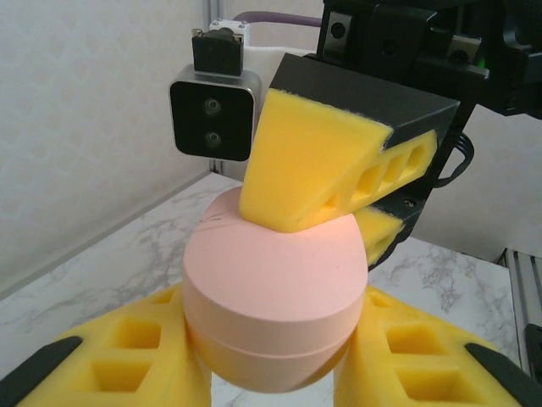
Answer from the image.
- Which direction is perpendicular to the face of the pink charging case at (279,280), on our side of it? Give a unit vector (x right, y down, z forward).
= x=0.05, y=-0.83, z=-0.56
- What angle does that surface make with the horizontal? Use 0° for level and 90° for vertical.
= 3°
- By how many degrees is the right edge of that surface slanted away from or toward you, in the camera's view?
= 5° away from me
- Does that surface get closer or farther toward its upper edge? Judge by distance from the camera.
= farther
